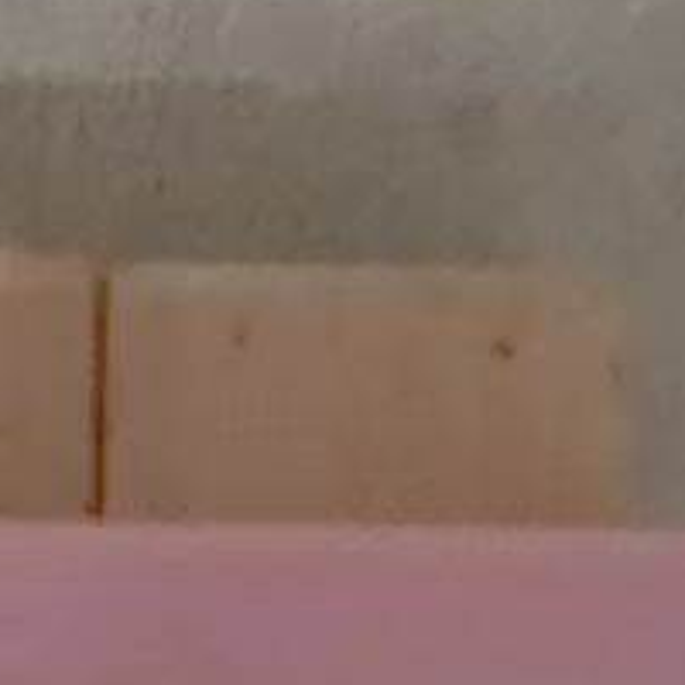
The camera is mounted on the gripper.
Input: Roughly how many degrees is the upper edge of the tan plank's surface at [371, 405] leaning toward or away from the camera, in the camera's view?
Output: 7 degrees away
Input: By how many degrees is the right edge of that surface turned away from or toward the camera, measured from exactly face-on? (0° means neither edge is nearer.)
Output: 8 degrees away
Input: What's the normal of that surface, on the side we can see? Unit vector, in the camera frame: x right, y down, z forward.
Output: [0.12, -0.14, -0.98]
